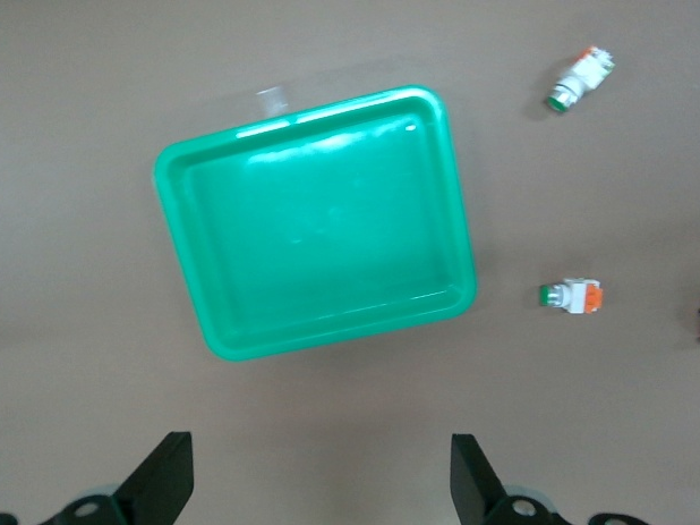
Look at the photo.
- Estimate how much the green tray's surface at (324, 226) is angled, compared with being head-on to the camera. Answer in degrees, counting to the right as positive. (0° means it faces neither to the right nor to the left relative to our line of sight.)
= -5
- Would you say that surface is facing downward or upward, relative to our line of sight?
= downward
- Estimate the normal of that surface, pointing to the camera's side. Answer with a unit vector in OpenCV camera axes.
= (-0.02, 0.23, -0.97)
